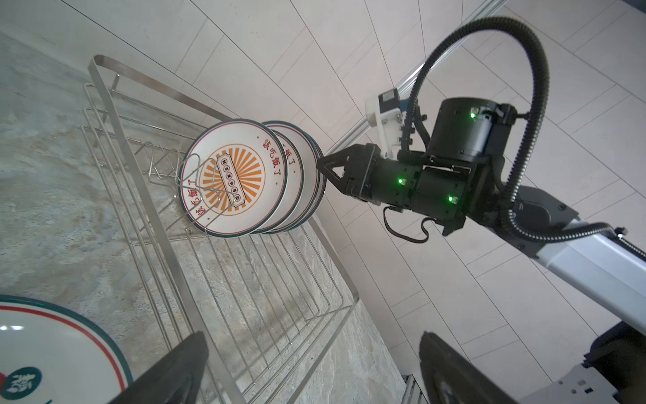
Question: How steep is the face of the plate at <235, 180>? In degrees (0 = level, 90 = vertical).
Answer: 70°

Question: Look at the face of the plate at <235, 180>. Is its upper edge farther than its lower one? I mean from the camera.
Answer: Yep

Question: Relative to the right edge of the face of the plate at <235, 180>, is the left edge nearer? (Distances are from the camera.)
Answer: Nope

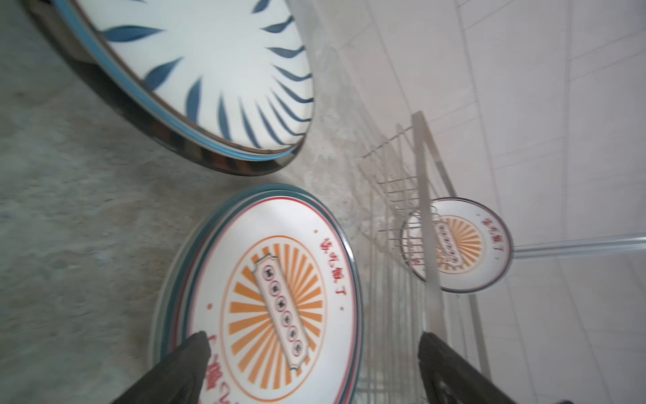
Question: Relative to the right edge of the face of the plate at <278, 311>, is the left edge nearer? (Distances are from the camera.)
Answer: Yep

